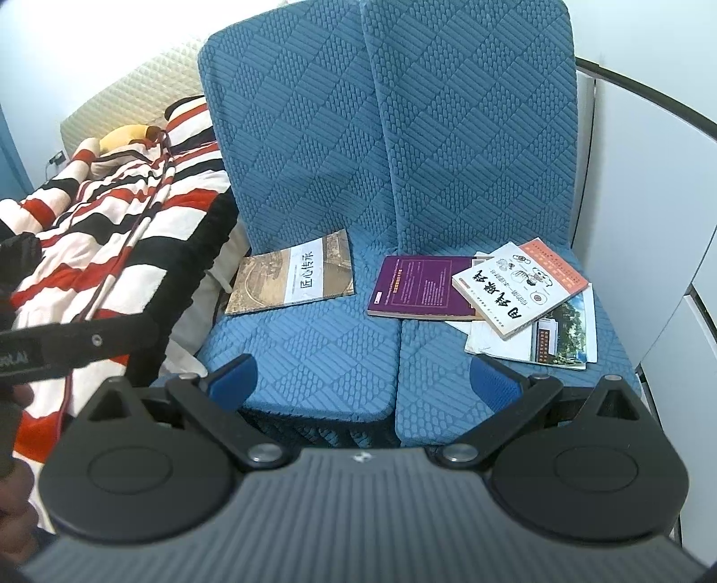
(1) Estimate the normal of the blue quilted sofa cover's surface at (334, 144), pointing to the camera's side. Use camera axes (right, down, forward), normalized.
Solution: (-0.23, 0.64, -0.73)
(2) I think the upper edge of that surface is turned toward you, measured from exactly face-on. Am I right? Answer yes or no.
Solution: yes
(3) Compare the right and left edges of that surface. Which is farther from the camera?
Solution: the left edge
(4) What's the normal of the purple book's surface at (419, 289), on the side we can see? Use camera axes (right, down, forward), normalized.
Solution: (-0.22, -0.68, -0.70)
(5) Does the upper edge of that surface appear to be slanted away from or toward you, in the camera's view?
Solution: away from me
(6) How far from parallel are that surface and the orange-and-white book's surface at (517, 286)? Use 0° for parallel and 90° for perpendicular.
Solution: 4°
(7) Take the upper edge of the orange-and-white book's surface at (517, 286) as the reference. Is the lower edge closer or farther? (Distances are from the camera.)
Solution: closer
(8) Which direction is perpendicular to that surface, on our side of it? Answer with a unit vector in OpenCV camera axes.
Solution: (-0.16, -0.68, -0.72)
